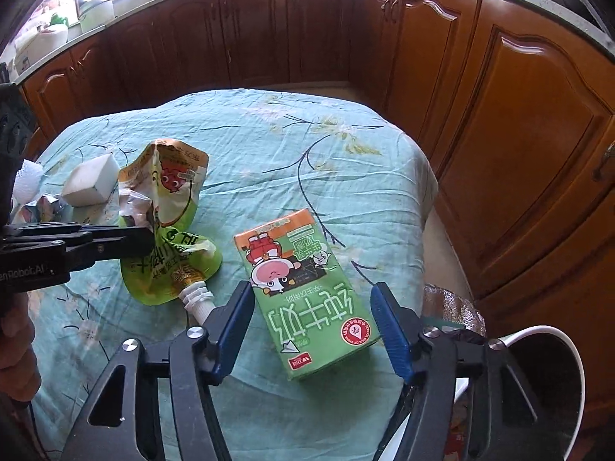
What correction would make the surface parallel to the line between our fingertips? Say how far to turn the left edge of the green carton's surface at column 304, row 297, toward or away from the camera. Turn it toward the camera by 3°.
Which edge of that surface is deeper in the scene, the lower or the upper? The upper edge.
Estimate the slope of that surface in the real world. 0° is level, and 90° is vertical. 2°.
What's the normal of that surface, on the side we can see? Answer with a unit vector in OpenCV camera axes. (-0.06, -0.57, -0.82)
